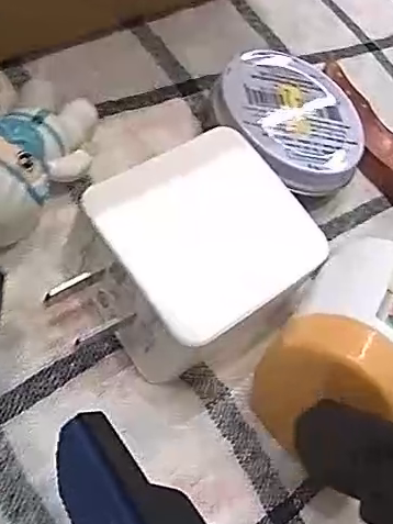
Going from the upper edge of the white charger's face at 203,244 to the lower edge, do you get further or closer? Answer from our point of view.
Closer.
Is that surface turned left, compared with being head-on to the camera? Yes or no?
No.
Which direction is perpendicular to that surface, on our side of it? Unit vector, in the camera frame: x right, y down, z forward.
x=0.37, y=-0.49, z=-0.79
